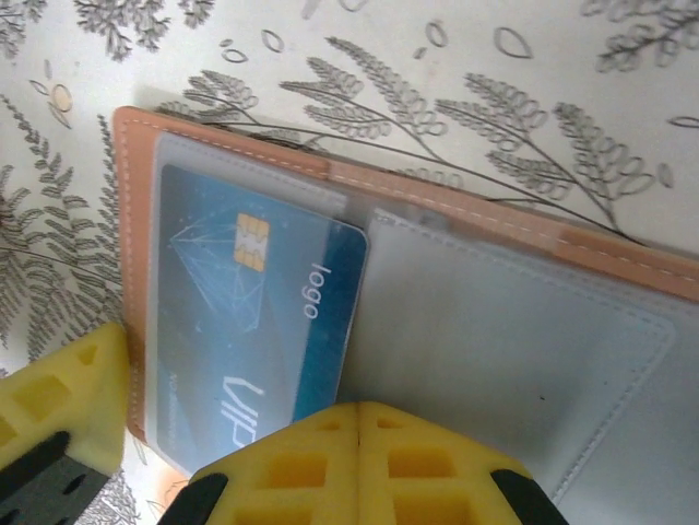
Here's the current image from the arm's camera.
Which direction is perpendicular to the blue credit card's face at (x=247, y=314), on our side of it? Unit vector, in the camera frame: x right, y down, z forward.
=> x=-0.43, y=0.23, z=-0.87
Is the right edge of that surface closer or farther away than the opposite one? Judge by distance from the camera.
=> closer
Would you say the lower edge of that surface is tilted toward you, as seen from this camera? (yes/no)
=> no
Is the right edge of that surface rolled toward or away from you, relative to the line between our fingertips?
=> toward me
